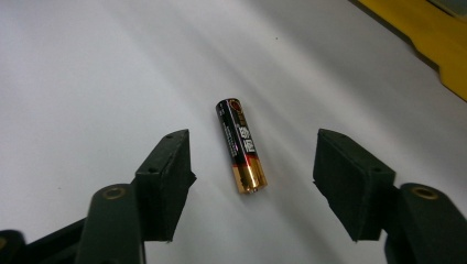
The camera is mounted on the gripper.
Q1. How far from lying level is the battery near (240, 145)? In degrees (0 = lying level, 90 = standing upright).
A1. 2 deg

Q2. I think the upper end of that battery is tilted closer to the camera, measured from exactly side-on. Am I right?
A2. nope

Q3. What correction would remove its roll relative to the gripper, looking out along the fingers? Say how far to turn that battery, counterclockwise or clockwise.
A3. turn it CW by 19 deg

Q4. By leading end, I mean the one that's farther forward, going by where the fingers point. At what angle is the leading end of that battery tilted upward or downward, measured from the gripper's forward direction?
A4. up by 53 deg

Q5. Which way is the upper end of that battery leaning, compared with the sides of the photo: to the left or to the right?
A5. left

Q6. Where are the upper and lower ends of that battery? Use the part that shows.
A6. (227, 98) and (254, 192)

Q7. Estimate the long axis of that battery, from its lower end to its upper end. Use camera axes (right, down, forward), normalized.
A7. (-0.26, -0.91, 0.33)

